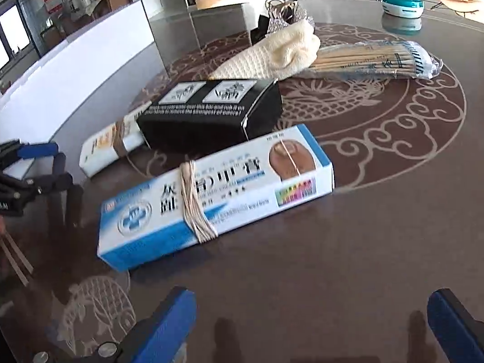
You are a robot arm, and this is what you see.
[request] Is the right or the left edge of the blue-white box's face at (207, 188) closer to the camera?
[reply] Right.
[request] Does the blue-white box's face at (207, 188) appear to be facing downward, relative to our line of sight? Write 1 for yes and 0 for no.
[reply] 0
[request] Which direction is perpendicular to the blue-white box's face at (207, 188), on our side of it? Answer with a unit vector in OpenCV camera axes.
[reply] (-0.24, -0.64, -0.73)
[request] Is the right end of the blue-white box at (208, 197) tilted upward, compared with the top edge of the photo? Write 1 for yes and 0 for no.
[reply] 1
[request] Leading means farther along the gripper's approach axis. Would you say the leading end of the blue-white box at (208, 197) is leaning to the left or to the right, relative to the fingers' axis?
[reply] Right.
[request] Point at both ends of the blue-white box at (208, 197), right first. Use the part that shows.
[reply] (328, 152) and (93, 249)
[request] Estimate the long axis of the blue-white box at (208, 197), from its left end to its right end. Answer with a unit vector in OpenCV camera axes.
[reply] (0.93, -0.36, 0.00)
